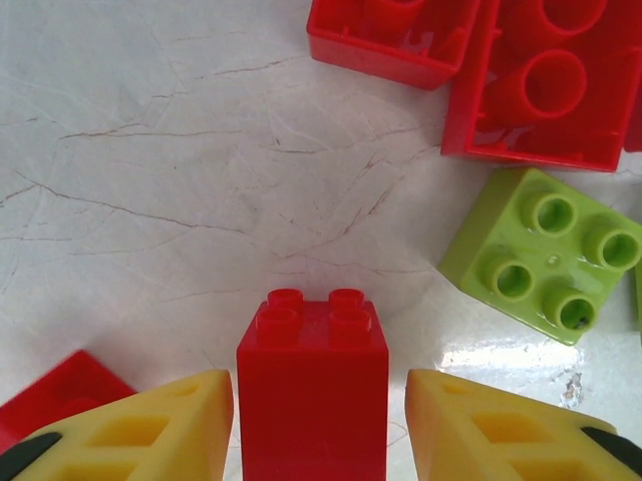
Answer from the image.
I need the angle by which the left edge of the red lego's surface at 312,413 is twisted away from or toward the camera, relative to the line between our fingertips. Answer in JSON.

{"direction": "away", "degrees": 1}

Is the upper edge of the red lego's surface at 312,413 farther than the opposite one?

No.

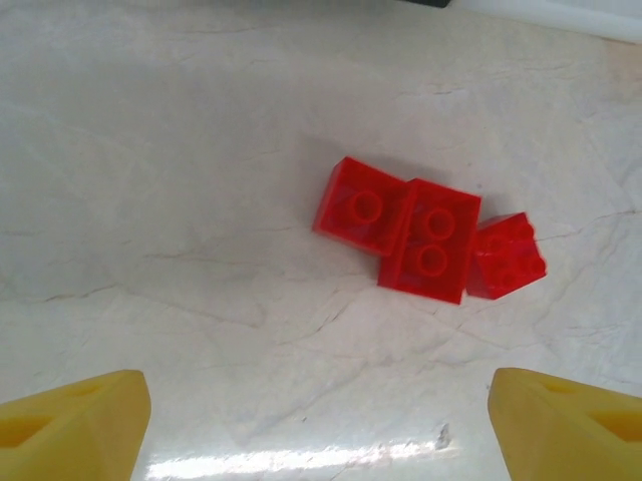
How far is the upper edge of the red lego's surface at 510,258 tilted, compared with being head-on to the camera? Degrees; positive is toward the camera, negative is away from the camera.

3

